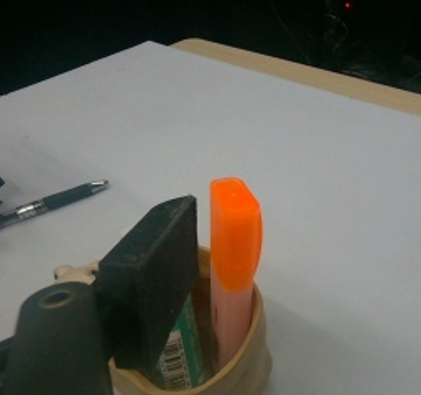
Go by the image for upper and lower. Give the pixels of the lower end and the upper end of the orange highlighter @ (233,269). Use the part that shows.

(228,369) and (237,178)

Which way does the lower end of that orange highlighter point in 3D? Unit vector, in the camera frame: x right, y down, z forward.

(0.00, 0.85, 0.53)

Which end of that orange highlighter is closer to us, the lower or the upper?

Upper

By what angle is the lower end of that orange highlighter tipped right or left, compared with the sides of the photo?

Left by 3 degrees

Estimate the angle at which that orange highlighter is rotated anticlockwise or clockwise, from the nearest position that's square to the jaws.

Clockwise by 6 degrees

